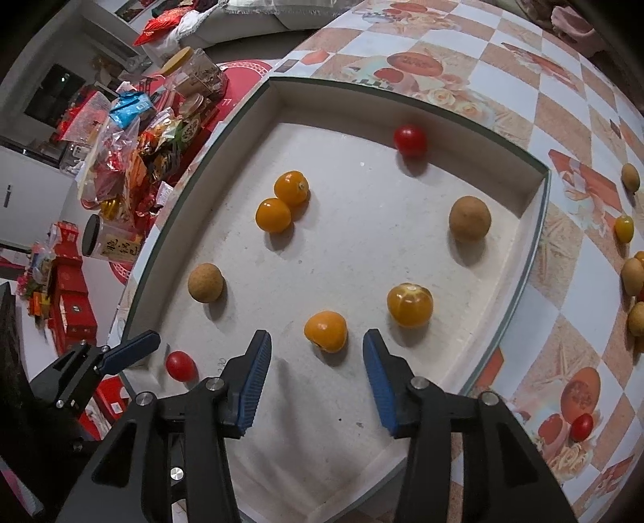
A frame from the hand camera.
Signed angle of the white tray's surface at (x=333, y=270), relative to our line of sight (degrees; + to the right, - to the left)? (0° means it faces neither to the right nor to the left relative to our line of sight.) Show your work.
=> Normal (right, down, forward): [-0.29, -0.20, -0.94]
Result: -14
